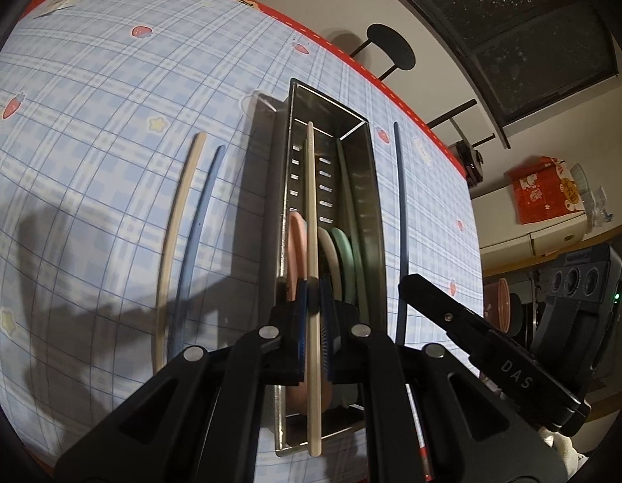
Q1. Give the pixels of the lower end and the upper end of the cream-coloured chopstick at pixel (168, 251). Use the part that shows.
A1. (160, 374) and (202, 131)

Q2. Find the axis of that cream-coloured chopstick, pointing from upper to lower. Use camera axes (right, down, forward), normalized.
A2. x=-0.03, y=0.96, z=-0.29

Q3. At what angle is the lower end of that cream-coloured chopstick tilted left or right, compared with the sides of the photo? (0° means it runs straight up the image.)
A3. left by 10 deg

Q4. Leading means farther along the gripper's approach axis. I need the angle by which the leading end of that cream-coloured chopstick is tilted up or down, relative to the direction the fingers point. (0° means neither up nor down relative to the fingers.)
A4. up by 54 deg

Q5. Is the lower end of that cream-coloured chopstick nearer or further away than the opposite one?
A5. nearer

